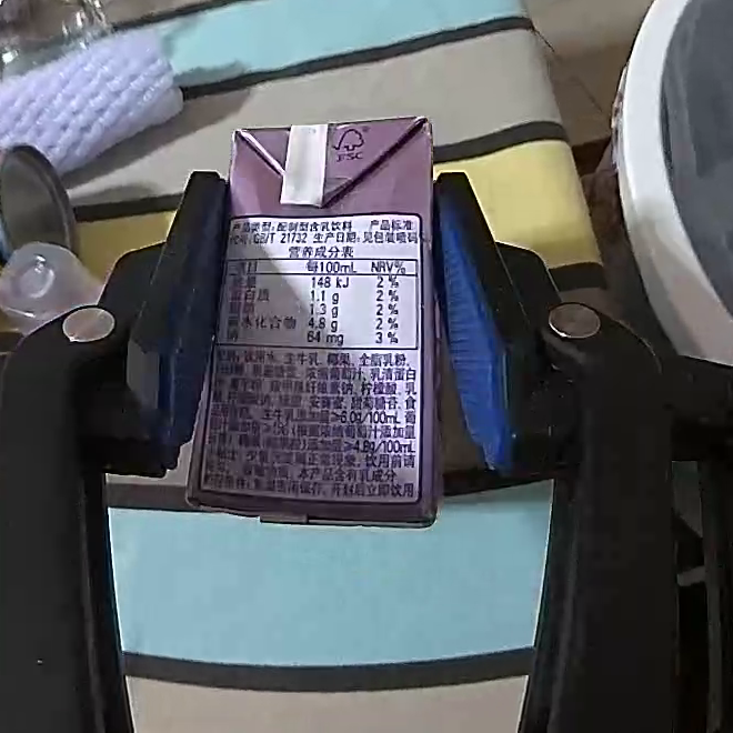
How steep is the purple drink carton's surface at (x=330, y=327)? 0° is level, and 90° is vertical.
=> 10 degrees
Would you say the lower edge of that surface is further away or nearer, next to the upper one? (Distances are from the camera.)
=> Nearer
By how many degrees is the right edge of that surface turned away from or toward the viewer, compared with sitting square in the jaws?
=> 7 degrees toward
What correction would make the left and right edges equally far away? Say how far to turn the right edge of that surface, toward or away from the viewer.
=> Turn it 7 degrees away from the viewer
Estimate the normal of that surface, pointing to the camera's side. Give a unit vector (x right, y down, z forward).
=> (-0.06, -0.19, -0.98)
